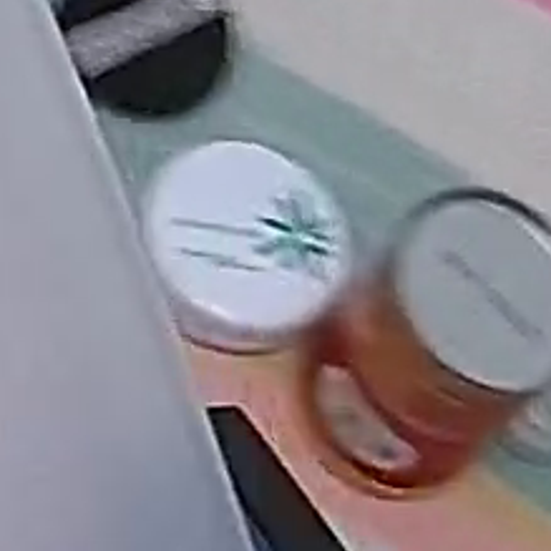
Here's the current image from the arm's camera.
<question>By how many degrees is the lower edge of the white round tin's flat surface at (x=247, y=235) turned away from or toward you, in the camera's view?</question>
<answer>31 degrees toward.</answer>
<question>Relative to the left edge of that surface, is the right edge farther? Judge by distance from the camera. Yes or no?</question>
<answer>Yes.</answer>
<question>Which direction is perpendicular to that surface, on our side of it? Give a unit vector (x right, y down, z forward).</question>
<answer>[0.36, -0.46, -0.81]</answer>
